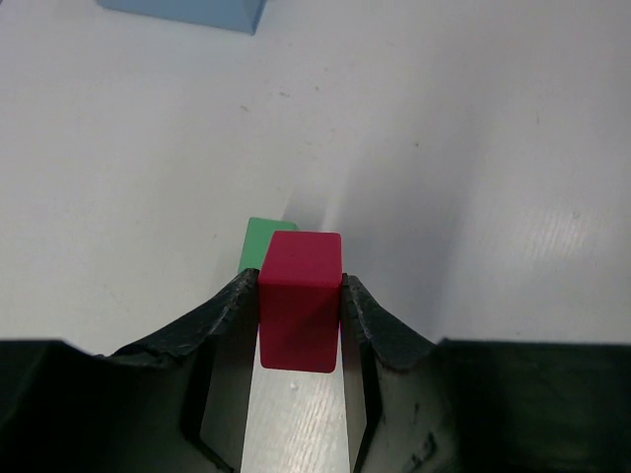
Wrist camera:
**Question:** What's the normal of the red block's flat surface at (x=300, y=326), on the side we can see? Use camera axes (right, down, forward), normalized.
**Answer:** x=-0.09, y=0.47, z=-0.88

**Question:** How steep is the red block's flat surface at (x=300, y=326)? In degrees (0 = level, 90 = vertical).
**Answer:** 40 degrees.

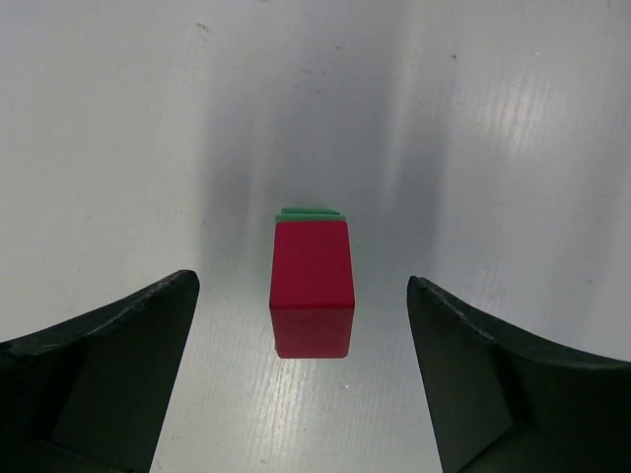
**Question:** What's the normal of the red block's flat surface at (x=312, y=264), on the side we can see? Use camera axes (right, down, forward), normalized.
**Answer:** x=0.06, y=-0.61, z=-0.79

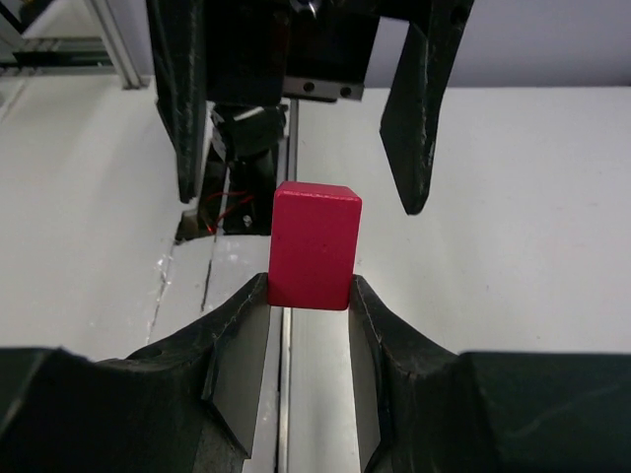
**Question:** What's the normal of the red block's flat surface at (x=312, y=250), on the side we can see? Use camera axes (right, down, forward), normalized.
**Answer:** x=0.01, y=0.22, z=-0.98

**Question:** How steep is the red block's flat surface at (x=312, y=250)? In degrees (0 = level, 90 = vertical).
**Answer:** 49 degrees.

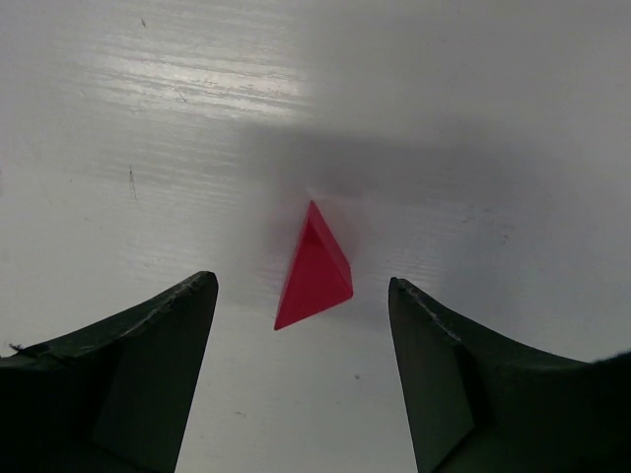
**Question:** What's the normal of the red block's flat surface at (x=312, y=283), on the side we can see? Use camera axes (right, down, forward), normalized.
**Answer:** x=-0.11, y=0.33, z=-0.94

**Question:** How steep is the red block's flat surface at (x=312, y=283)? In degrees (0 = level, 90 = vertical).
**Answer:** 6 degrees.

